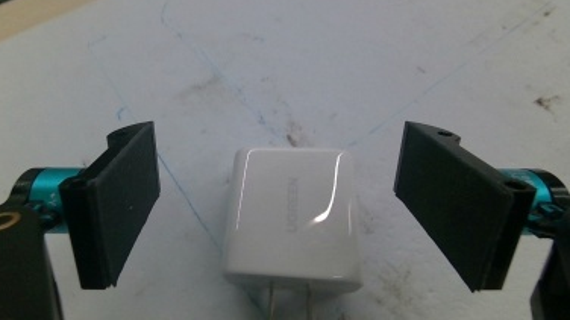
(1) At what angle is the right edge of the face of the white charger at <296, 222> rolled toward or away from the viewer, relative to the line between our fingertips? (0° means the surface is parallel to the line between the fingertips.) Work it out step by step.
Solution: Normal (right, down, forward): x=0.01, y=-0.50, z=-0.87
Line between the fingertips: x=0.99, y=0.00, z=0.11
Result: 4 degrees toward the viewer.
